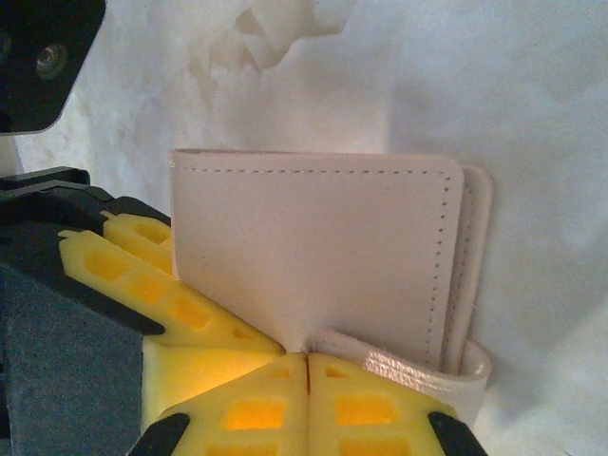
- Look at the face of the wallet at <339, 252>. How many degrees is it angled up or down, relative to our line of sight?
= 23 degrees down
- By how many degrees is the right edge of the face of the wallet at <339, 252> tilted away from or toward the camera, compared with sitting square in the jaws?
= 12 degrees toward
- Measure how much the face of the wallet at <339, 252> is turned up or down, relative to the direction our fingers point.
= 6 degrees up
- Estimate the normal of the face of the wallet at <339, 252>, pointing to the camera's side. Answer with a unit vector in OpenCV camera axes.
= (-0.20, 0.33, -0.92)
